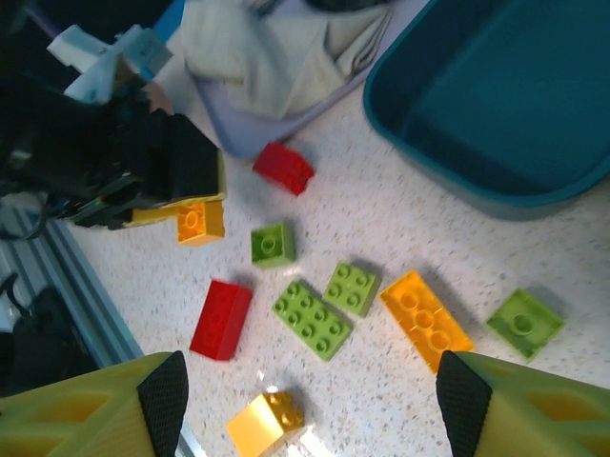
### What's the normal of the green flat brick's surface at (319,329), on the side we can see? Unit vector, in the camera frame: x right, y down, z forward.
[-0.38, -0.35, -0.86]

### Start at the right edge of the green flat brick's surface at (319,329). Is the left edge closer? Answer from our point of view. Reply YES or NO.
NO

